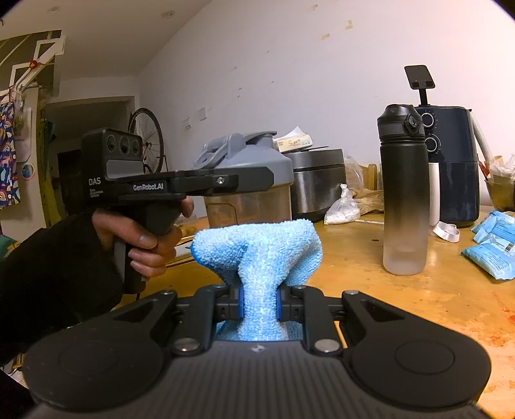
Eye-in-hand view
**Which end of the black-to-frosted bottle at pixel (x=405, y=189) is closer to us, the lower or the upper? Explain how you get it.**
Ends: upper (x=397, y=103); lower (x=400, y=274)
Axis, lower to upper (right, down, forward): [-0.13, -0.97, -0.20]
Result: upper

